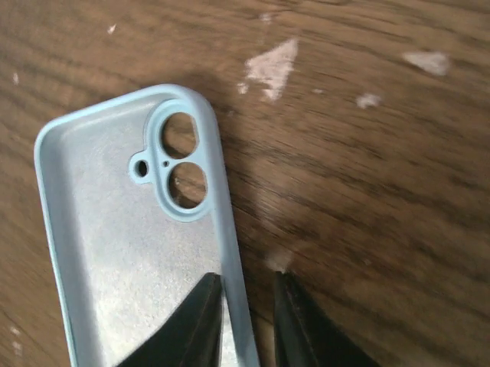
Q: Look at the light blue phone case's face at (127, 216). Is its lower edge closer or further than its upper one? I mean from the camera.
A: further
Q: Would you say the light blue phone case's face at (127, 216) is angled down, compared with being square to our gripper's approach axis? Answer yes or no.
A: no
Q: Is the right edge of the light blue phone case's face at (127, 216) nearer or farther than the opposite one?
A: nearer
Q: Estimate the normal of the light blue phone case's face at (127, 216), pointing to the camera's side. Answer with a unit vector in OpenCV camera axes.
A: [-0.37, 0.10, -0.92]
